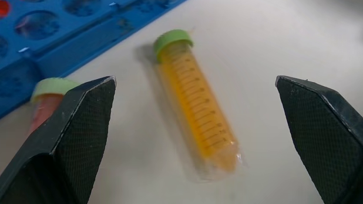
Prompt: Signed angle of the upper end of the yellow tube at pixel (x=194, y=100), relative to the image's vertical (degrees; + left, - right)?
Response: 23

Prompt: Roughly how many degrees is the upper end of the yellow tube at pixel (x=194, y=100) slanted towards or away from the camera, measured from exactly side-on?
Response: 20° away.

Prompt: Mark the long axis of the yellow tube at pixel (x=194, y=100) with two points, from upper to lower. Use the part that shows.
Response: (x=166, y=32) and (x=226, y=174)

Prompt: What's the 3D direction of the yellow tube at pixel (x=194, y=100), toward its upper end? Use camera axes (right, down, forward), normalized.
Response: (-0.34, -0.88, 0.33)

